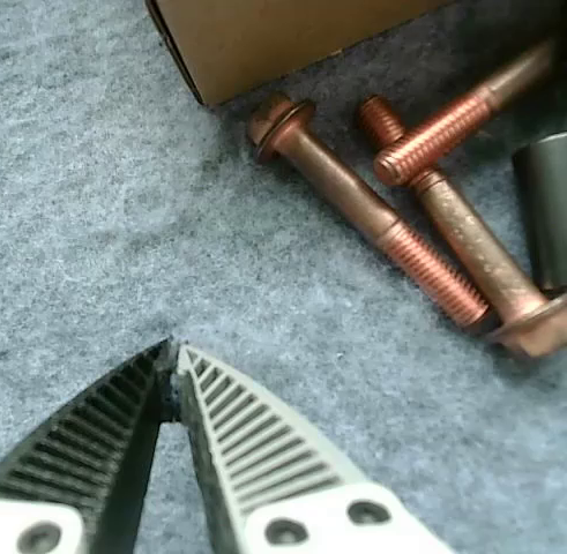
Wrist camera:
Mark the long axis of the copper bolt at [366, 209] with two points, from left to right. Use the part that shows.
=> [261, 106] and [480, 320]
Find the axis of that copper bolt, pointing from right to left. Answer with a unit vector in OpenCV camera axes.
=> [-0.68, -0.73, 0.08]
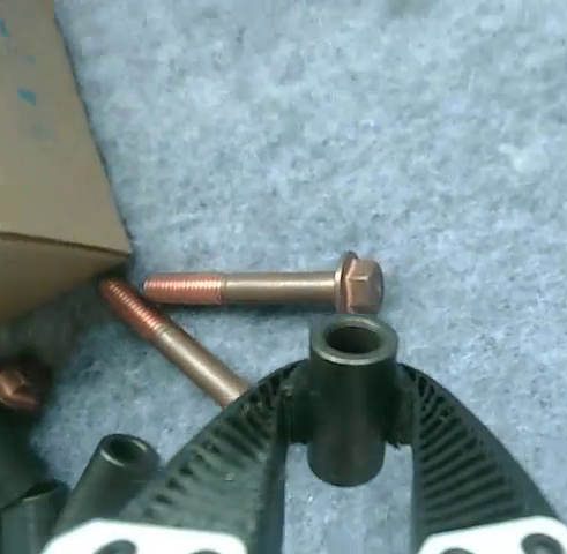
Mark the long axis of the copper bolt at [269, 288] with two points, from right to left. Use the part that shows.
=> [382, 284] and [143, 292]
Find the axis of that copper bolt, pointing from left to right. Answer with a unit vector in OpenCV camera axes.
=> [0.88, -0.04, -0.48]
